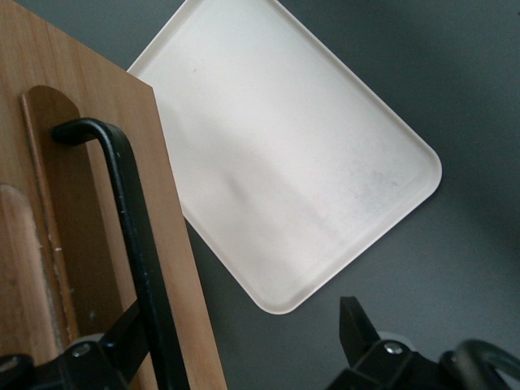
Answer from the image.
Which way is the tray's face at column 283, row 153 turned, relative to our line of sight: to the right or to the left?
left

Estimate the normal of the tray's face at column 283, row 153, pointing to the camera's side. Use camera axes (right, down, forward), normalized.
x=-0.25, y=0.02, z=-0.97

